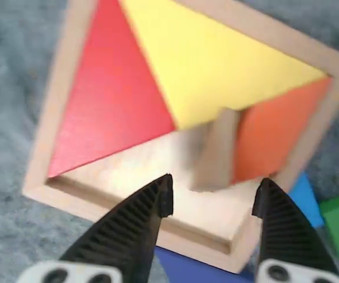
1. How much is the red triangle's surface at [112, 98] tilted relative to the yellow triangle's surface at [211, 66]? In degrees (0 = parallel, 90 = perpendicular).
1 degree
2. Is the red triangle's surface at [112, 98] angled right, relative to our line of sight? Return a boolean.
false
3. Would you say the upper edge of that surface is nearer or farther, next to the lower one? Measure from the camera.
nearer
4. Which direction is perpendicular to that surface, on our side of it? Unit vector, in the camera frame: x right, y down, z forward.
(-0.08, 0.30, -0.95)
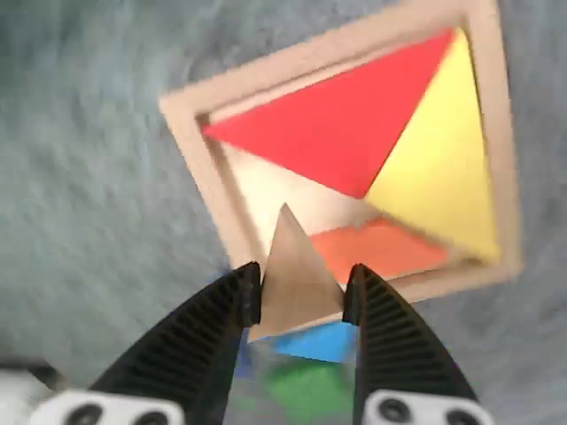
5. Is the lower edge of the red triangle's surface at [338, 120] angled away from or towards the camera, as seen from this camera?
away from the camera
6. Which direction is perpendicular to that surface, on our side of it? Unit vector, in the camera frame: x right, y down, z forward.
(0.04, 0.43, -0.90)
